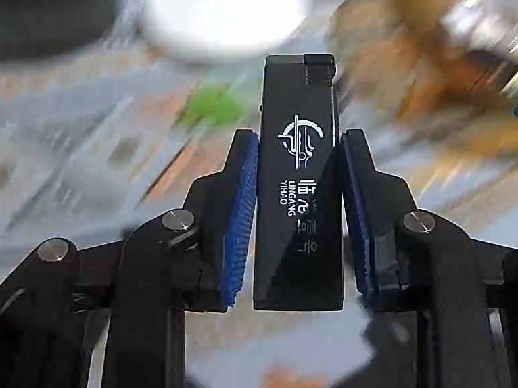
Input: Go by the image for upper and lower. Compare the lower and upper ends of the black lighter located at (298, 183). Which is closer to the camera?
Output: The lower end
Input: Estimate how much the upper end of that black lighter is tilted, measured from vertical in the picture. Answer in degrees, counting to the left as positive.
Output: 1
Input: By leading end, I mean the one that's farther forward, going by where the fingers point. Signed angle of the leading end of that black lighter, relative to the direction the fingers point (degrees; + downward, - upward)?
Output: -41
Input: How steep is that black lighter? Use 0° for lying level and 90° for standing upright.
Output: 17°
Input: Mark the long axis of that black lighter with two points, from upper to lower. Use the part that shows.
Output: (297, 54) and (299, 310)
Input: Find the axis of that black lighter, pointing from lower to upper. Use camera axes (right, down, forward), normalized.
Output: (0.03, -0.98, 0.21)
